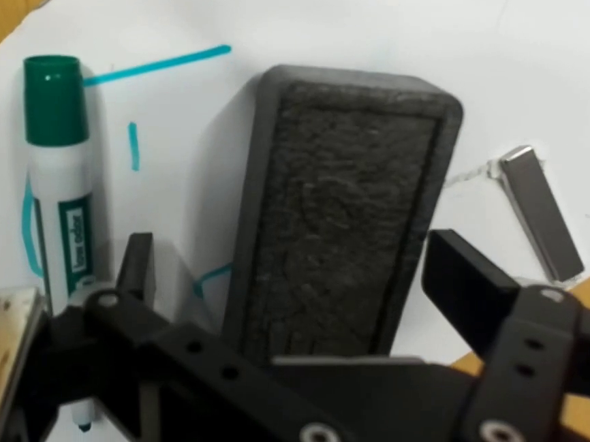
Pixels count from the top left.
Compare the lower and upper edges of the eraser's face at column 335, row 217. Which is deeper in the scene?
The lower edge.

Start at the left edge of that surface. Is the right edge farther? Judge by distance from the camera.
Yes.

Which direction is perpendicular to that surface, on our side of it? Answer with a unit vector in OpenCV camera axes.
(0.18, 0.40, -0.90)

